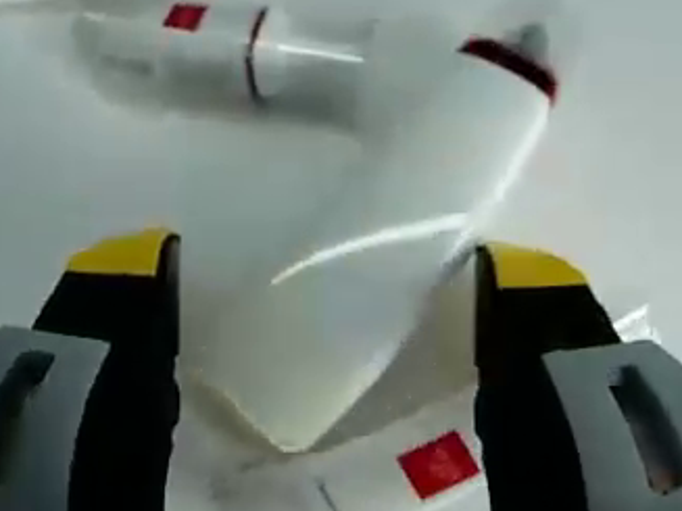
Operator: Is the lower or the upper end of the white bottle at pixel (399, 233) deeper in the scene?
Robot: Upper.
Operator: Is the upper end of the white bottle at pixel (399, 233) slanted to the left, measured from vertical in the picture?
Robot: No.
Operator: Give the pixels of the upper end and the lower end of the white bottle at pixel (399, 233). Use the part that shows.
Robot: (530, 21) and (240, 419)
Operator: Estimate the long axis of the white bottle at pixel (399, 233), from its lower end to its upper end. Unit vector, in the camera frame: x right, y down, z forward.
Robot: (0.60, -0.78, 0.20)
